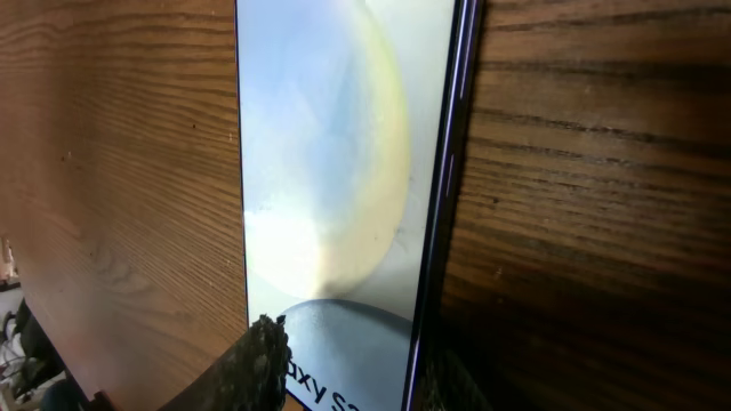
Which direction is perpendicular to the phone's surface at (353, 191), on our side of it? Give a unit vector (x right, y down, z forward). x=-0.61, y=0.20, z=-0.76
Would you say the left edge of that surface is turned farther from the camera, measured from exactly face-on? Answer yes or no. yes
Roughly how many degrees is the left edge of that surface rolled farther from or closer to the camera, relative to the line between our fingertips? farther by 38°
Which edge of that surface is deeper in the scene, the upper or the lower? lower
